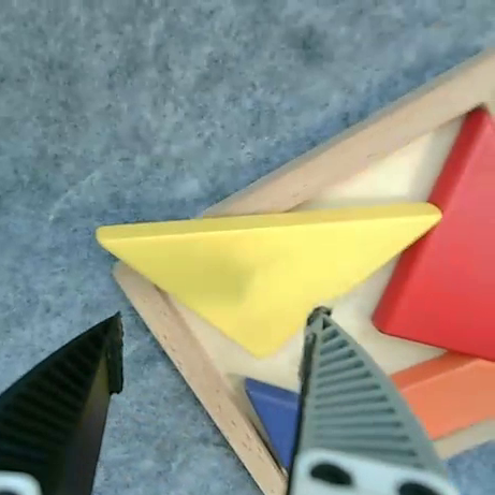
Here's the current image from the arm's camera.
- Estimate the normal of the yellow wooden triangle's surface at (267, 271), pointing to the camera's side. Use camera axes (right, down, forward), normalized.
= [0.22, 0.54, -0.81]
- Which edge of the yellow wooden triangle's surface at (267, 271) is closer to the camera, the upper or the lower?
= The upper edge
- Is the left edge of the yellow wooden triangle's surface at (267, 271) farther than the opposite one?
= No
